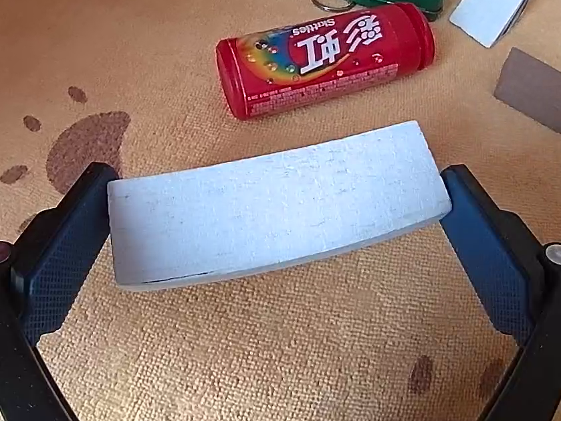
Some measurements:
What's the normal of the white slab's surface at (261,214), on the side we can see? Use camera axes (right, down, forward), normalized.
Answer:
[0.02, -0.26, -0.97]
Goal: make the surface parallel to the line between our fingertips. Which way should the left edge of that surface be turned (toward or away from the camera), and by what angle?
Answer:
0 deg
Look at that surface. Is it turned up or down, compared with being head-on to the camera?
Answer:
Up
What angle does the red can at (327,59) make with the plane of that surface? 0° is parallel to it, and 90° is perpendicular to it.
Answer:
3 deg
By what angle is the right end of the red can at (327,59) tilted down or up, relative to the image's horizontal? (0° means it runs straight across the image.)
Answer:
15 deg up
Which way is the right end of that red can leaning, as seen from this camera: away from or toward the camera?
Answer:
Away
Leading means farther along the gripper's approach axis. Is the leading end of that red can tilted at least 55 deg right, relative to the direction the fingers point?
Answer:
Yes
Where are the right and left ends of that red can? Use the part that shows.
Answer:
(431,30) and (222,87)
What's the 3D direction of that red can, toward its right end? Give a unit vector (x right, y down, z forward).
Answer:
[0.93, -0.32, 0.17]
